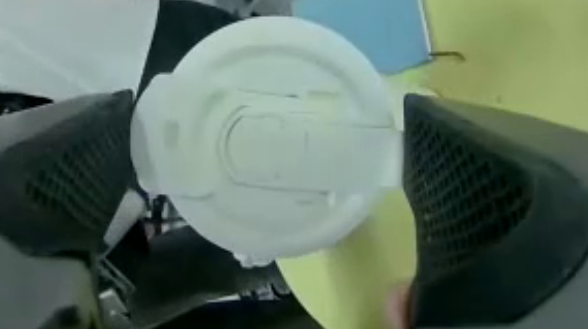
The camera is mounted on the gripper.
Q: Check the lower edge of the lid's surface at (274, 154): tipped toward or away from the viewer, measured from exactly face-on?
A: away from the viewer
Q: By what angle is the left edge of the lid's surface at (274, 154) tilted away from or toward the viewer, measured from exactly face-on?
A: 0°
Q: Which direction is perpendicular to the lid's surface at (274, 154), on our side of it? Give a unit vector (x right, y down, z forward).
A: x=0.06, y=0.40, z=-0.92
